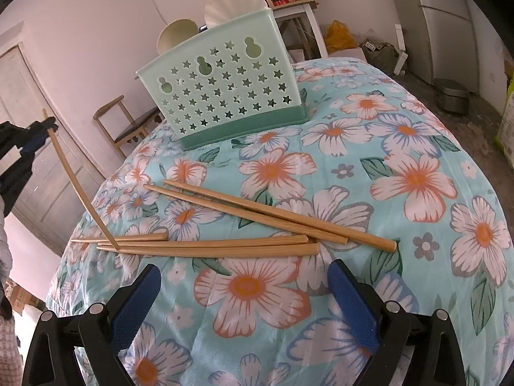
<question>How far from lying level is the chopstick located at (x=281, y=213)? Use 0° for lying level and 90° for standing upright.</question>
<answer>0 deg</answer>
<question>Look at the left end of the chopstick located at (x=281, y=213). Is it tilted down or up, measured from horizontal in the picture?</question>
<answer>up</answer>
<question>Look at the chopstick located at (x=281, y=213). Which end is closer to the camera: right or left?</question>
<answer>right</answer>
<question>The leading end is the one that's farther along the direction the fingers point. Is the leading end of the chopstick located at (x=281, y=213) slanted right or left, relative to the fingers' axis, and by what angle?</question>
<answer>49 deg left</answer>
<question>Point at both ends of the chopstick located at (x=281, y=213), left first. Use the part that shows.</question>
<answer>(x=163, y=180) and (x=396, y=247)</answer>
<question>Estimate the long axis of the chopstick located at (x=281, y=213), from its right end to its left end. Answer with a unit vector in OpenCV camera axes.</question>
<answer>[-0.79, -0.18, 0.58]</answer>
